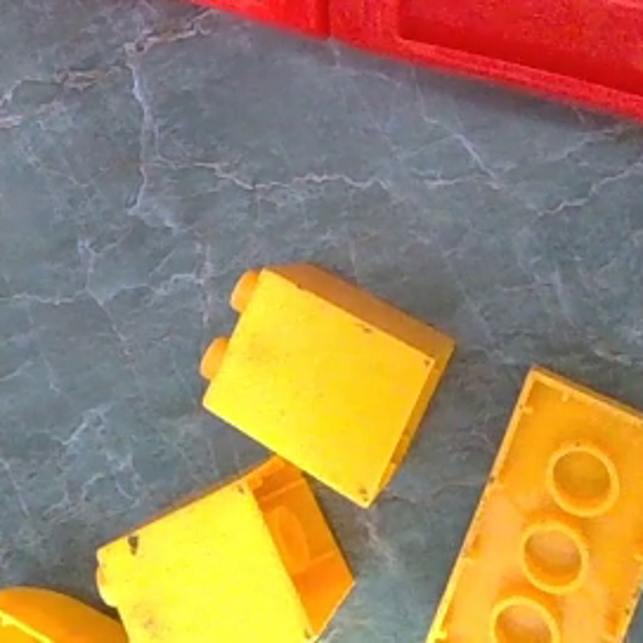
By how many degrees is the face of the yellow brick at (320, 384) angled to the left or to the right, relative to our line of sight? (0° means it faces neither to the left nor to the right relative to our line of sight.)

16 degrees to the left

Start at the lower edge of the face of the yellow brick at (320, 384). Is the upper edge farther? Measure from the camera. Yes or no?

no

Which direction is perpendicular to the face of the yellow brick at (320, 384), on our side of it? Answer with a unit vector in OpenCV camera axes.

[-0.27, 0.10, -0.96]

